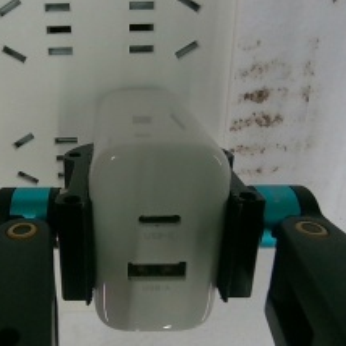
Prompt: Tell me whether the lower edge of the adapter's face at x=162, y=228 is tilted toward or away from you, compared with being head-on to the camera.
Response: away

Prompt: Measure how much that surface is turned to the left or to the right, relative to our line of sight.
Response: 10° right

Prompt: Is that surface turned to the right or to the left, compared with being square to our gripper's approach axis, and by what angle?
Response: 1° right

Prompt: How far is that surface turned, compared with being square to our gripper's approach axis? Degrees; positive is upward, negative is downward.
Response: -1

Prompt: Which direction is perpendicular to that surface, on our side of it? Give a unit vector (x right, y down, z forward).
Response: [0.19, 0.38, -0.90]

